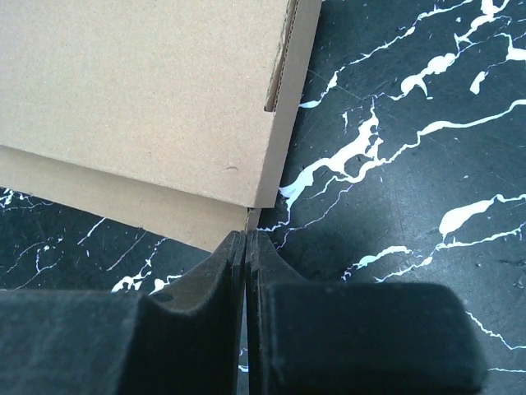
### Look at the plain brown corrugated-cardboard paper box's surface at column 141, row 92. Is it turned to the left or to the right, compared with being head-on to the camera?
left

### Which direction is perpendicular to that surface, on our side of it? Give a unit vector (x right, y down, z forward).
x=-0.29, y=-0.06, z=-0.96

